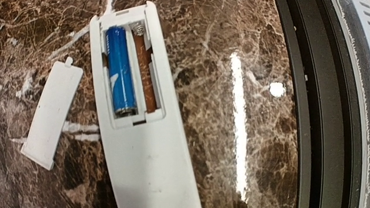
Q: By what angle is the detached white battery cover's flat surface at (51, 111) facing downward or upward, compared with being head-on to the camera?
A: 10° up.
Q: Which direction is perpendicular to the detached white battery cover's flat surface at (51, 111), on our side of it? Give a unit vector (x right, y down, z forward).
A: x=0.03, y=-0.19, z=-0.98
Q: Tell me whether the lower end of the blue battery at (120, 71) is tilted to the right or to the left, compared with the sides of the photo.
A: Right.
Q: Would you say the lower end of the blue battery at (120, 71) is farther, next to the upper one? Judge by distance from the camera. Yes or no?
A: No.
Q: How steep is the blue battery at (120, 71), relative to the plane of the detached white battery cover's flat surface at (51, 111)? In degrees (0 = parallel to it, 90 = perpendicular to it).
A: 2°.
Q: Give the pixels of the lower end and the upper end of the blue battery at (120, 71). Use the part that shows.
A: (127, 115) and (114, 26)
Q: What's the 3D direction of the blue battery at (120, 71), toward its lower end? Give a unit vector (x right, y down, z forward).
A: x=0.23, y=0.95, z=-0.21
